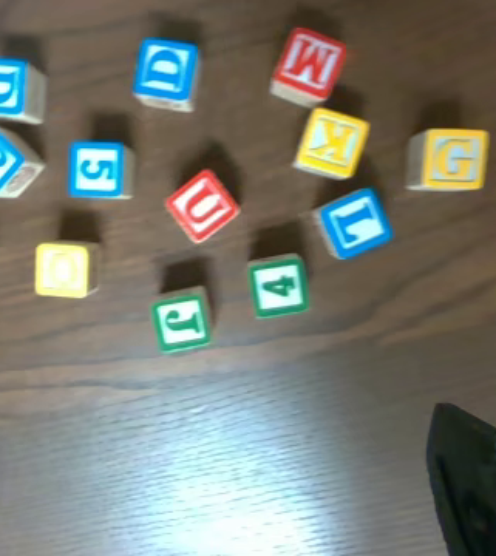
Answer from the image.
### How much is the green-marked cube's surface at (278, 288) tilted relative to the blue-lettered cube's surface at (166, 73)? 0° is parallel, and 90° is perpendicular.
1°

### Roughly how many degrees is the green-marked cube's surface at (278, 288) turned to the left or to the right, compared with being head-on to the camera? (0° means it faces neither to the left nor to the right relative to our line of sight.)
Right by 3°

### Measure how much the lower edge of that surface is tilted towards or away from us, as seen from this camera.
Away by 7°

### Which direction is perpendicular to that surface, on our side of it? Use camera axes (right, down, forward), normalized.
x=0.00, y=0.11, z=-0.99

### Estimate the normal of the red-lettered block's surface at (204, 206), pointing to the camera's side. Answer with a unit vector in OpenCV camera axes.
x=0.00, y=0.13, z=-0.99

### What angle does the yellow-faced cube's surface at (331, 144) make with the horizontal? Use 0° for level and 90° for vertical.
1°

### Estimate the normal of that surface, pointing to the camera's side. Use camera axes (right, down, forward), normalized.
x=-0.01, y=0.14, z=-0.99

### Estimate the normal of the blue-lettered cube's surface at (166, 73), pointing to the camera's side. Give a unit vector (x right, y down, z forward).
x=0.00, y=0.12, z=-0.99

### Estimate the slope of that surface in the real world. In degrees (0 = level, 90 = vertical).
0°

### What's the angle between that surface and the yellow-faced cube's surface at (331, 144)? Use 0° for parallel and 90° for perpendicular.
1°

